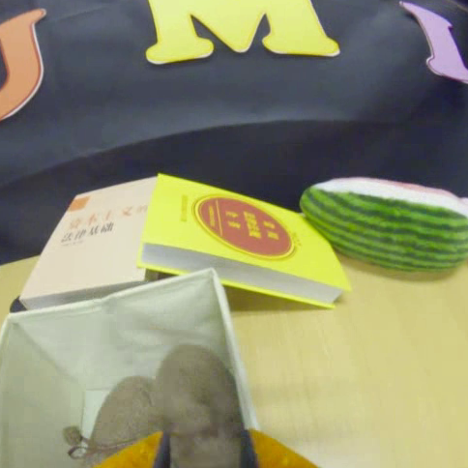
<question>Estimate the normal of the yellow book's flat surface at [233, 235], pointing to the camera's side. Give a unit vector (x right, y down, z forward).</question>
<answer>(0.38, -0.76, -0.53)</answer>
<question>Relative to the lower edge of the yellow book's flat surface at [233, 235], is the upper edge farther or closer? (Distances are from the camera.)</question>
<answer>Farther.</answer>
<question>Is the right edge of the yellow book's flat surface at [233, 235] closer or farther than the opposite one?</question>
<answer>Farther.</answer>
